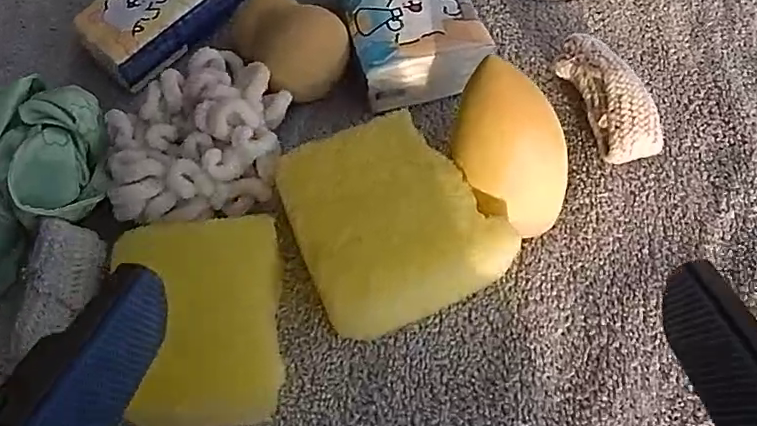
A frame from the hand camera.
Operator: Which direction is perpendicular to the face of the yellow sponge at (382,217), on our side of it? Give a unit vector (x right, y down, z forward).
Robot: [-0.09, -0.50, -0.86]
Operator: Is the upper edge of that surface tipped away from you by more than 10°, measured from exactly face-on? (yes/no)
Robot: yes
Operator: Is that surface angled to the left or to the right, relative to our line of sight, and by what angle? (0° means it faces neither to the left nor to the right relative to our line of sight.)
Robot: left by 5°
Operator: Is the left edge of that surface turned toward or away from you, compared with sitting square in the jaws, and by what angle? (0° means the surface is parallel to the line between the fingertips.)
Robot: away by 2°
